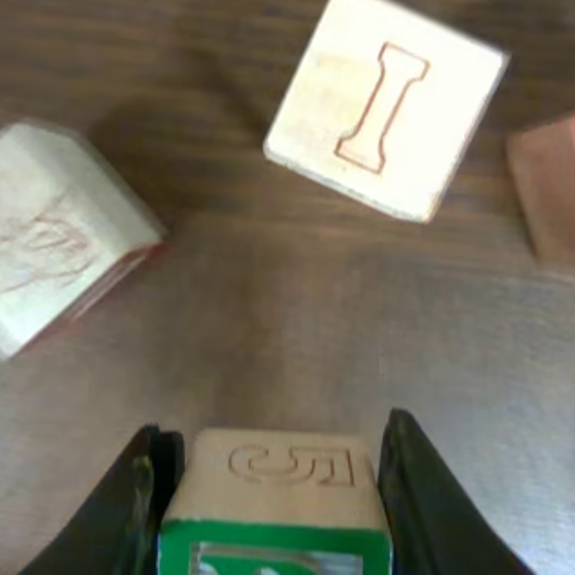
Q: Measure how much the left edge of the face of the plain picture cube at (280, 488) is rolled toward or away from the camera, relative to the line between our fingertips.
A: 1° away from the camera.
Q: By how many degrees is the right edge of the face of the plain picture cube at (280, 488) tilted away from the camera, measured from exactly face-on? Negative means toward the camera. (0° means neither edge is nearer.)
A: 0
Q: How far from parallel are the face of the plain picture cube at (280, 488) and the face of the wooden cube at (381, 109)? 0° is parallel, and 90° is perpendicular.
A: 87°.
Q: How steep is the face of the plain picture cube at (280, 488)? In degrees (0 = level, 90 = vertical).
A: 85°.
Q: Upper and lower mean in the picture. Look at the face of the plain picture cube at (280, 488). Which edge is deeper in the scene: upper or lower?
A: The upper edge.
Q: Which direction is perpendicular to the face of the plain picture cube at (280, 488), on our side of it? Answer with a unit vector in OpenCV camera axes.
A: [0.00, -0.98, -0.22]
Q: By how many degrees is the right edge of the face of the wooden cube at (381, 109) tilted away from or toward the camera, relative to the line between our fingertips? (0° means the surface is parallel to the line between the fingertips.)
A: 4° toward the camera.
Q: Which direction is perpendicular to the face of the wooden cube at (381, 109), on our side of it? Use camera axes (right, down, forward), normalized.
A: [-0.03, 0.16, -0.99]
